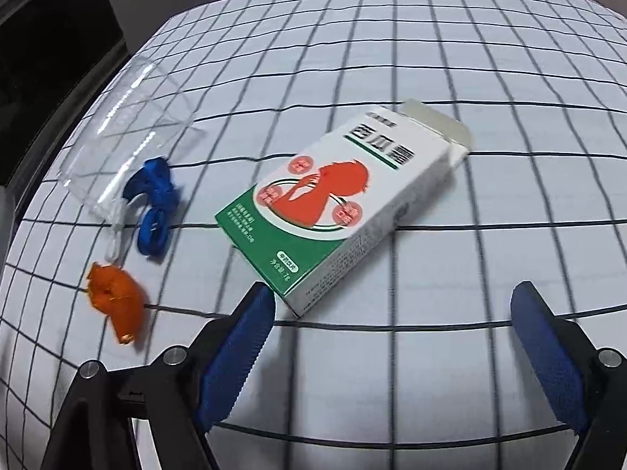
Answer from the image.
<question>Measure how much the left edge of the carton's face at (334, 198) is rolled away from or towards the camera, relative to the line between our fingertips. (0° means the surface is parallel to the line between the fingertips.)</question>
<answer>1 degree towards</answer>
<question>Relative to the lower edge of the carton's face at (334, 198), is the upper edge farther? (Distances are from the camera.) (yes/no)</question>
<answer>yes</answer>
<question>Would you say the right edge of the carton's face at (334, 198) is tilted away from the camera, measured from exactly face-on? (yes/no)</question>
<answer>no</answer>
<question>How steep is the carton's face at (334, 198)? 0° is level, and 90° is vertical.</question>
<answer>4 degrees</answer>
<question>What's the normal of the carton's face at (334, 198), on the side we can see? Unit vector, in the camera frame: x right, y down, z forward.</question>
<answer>[-0.18, -0.49, -0.85]</answer>
